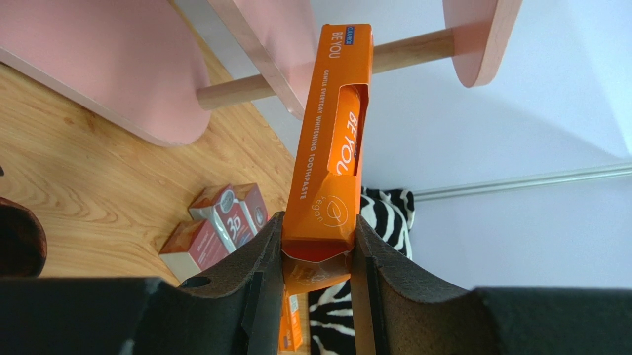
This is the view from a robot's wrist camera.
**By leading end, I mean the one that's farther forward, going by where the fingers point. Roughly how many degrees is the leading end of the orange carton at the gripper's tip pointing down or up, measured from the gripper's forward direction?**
9° up

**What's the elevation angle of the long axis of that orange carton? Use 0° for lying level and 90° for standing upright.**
7°

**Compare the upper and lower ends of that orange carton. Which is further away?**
Upper

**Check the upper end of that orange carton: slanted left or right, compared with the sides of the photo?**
Right

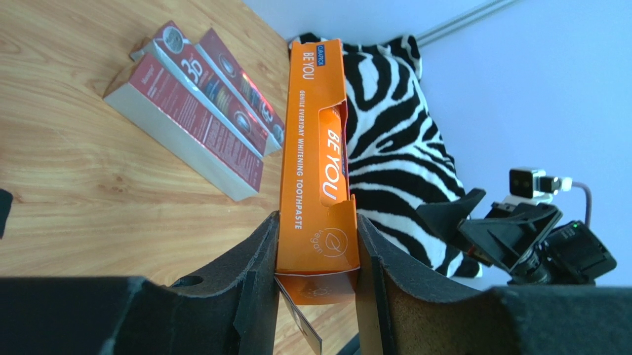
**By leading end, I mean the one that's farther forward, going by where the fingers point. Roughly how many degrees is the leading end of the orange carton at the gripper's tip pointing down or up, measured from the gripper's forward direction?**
4° up

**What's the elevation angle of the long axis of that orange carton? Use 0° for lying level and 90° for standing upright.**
1°

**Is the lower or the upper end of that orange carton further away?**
Upper

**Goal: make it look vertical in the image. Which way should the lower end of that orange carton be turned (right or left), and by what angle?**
0°

